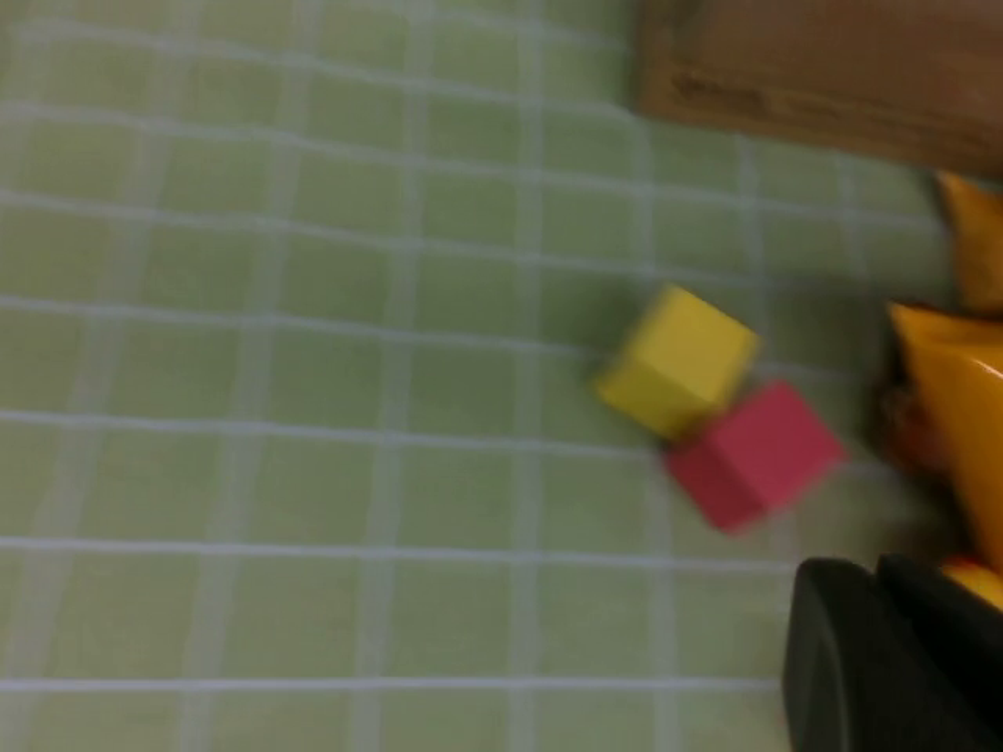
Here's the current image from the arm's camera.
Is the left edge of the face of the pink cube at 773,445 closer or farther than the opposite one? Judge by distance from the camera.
closer
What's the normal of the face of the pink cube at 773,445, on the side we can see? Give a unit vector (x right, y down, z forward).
x=0.24, y=-0.41, z=-0.88
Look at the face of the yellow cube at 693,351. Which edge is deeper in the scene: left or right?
right
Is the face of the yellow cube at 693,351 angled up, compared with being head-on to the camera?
yes
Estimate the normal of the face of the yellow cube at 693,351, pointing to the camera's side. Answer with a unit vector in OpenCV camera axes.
x=0.23, y=-0.41, z=-0.88
